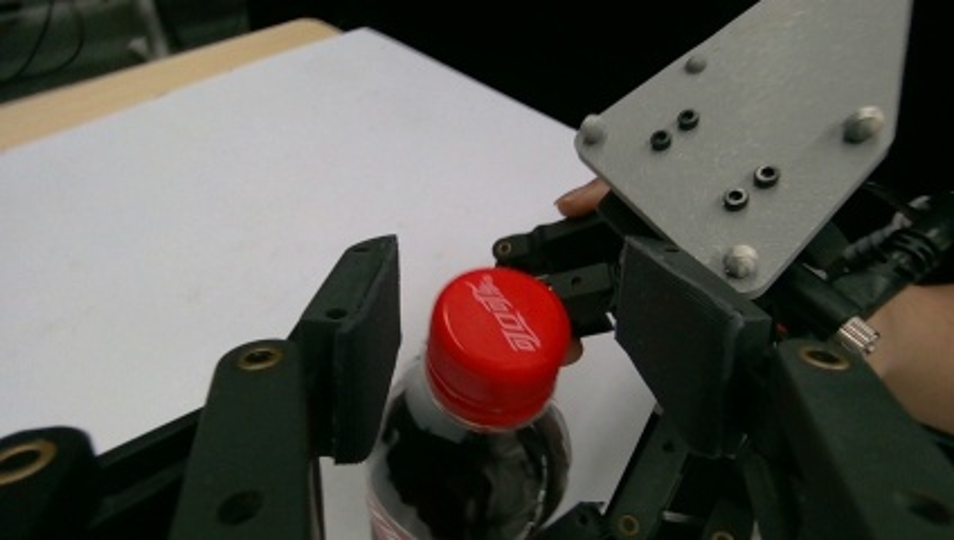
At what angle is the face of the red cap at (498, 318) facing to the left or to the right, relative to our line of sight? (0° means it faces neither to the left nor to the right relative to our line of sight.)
right by 8 degrees
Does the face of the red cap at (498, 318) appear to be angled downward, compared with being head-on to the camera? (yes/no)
no
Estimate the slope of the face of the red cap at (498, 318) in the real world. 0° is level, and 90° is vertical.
6 degrees
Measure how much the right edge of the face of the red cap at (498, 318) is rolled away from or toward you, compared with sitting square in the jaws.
away by 4 degrees
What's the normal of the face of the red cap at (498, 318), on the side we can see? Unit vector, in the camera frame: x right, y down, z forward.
x=0.08, y=-0.63, z=-0.77
